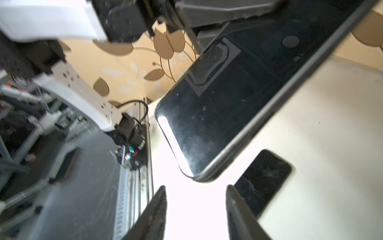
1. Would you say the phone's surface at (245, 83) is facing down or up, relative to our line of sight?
Up
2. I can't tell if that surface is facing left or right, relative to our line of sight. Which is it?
Left
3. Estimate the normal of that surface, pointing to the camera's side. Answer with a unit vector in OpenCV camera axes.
(-0.53, -0.38, -0.76)
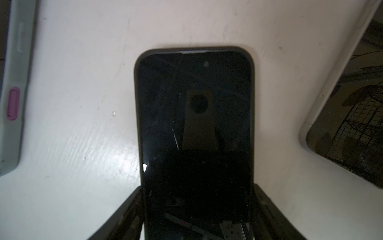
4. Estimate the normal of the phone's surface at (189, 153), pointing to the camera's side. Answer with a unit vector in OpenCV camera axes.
(-0.05, 0.07, -1.00)
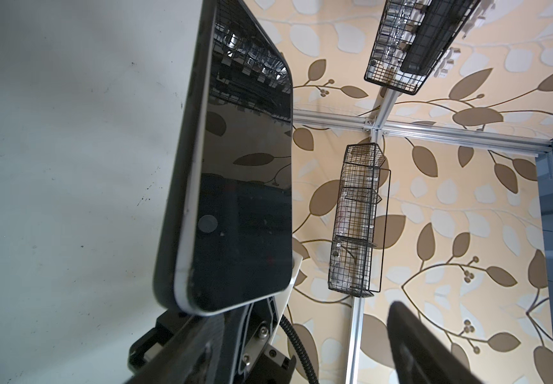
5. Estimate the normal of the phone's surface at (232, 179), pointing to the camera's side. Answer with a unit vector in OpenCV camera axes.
(0.78, -0.11, -0.62)
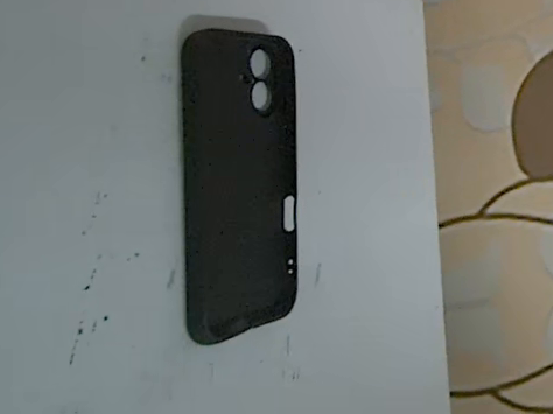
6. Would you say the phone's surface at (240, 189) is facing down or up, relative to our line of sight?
Up
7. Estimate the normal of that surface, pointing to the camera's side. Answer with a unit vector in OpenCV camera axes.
(0.82, -0.09, -0.56)
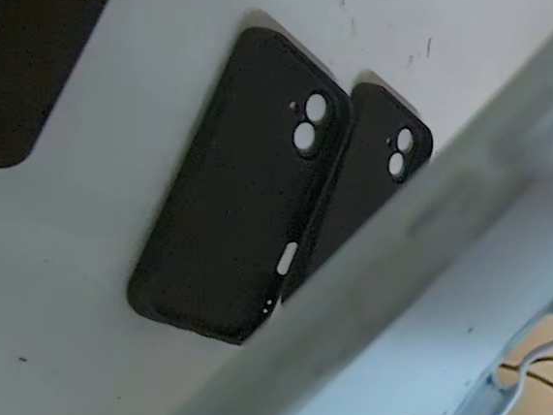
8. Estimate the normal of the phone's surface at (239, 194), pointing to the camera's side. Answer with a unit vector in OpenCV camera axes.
(0.76, 0.16, -0.63)
